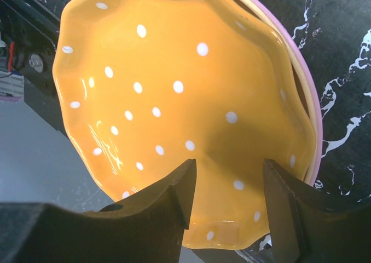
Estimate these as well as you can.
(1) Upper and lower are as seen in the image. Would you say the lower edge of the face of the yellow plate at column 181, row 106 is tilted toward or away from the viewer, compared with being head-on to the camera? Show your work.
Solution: Normal (right, down, forward): x=-0.53, y=0.37, z=-0.76
Result: Away from the viewer
